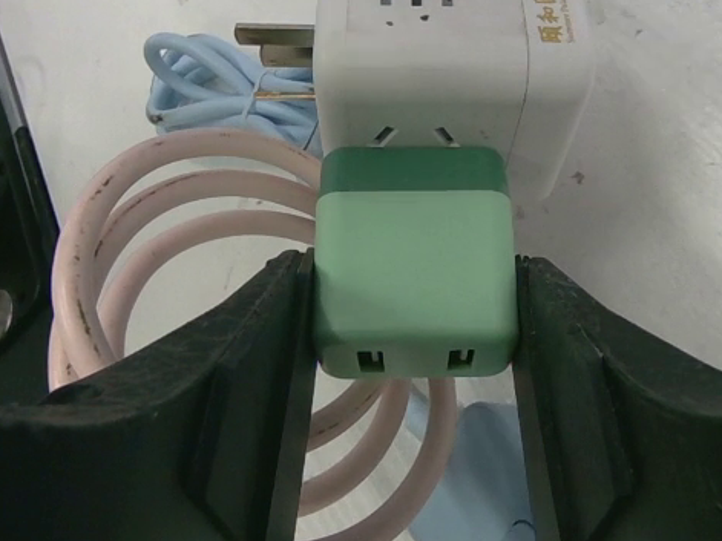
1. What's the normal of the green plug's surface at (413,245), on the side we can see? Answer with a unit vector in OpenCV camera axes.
[-0.08, -0.39, -0.92]
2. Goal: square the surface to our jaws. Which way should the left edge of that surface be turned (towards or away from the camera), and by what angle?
0 degrees
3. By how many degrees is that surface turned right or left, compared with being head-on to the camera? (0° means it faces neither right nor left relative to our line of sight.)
left by 1 degree
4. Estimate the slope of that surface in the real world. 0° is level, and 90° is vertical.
33 degrees
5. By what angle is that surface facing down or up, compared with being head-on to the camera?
up by 25 degrees
